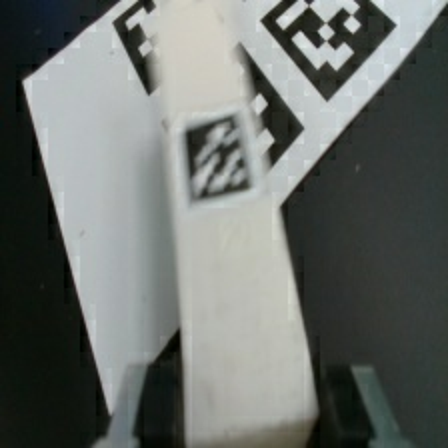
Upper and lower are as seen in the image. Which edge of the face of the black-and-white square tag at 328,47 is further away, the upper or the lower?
upper
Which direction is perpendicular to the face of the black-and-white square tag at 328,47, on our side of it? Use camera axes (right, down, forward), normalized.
(-0.13, -0.58, -0.81)
